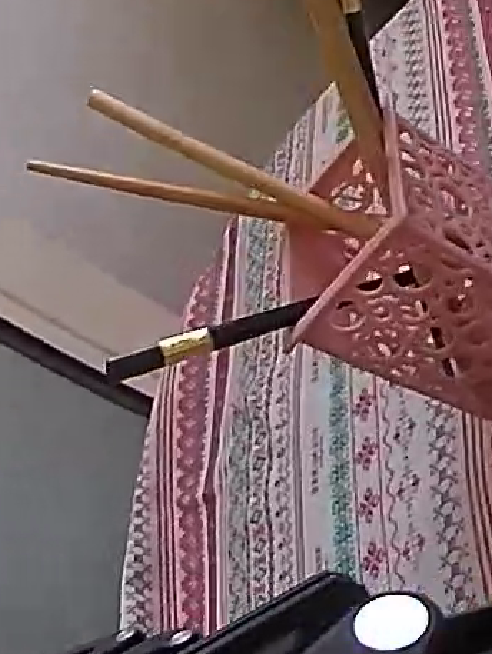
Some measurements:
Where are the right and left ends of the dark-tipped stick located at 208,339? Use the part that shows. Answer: 312,306 and 106,372
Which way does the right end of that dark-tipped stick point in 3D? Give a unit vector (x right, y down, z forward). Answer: x=0.90, y=-0.28, z=0.33
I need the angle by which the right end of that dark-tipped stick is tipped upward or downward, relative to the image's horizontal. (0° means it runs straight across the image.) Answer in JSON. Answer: {"direction": "up", "degrees": 18}
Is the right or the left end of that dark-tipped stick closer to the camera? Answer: Left.
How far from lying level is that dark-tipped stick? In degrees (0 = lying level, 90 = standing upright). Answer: 51°.
